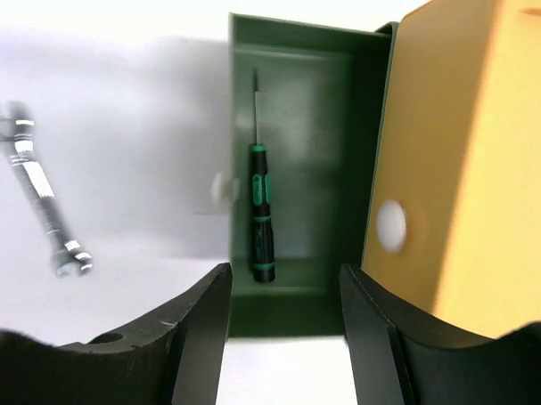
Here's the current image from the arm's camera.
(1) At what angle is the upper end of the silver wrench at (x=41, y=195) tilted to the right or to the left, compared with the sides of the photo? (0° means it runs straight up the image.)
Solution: To the left by 24°
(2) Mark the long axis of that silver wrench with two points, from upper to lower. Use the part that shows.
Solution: (x=0, y=104) and (x=77, y=276)
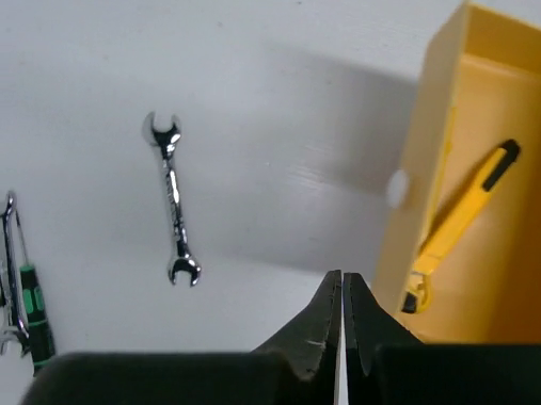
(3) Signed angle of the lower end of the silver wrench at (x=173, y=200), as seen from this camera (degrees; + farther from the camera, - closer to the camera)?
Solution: 2
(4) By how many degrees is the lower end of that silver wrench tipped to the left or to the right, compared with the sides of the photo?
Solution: To the right by 8°
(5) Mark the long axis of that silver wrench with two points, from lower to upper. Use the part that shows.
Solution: (x=186, y=287) and (x=161, y=111)
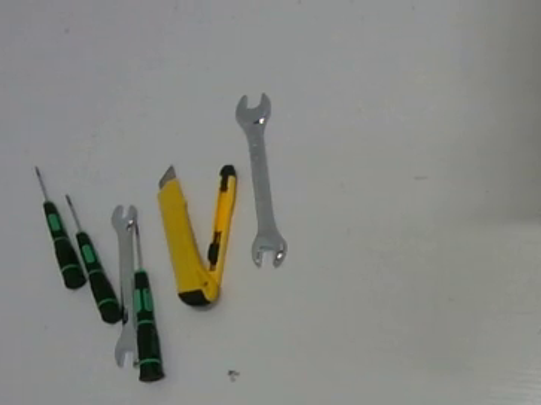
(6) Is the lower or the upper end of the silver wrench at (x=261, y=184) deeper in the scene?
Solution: The upper end
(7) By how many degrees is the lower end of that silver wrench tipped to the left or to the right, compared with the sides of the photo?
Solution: To the right by 7°
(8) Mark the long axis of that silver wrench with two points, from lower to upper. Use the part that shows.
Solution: (x=271, y=267) and (x=250, y=95)
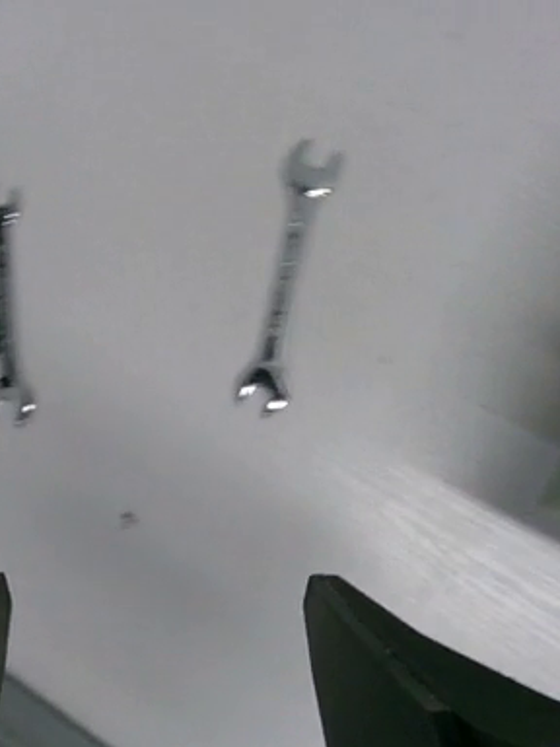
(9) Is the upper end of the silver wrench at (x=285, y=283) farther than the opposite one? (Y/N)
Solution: Y
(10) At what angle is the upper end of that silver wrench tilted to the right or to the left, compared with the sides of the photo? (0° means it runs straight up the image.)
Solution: To the right by 13°
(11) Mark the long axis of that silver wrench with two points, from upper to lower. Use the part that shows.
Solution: (x=318, y=142) and (x=255, y=413)
